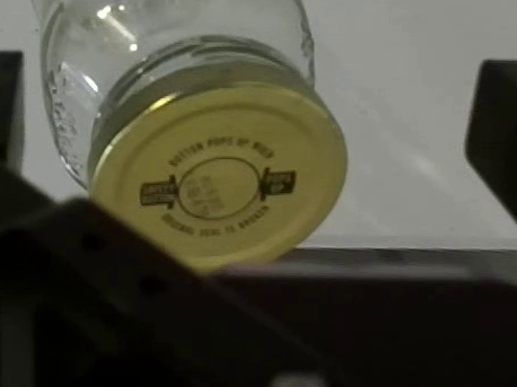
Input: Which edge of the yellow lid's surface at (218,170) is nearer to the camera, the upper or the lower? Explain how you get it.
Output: Normal (right, down, forward): x=0.27, y=0.63, z=-0.73
Result: Upper
